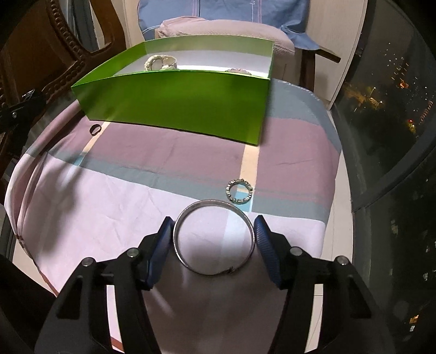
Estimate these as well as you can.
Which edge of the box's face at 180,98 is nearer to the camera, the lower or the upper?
The upper edge.
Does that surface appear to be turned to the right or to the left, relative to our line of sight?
To the left.
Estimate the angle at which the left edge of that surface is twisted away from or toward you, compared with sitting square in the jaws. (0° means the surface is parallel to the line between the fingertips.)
Away from me by 17°.
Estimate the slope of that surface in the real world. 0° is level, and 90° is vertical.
90°.
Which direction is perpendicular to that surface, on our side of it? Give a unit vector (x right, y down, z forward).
x=-0.29, y=0.82, z=-0.50
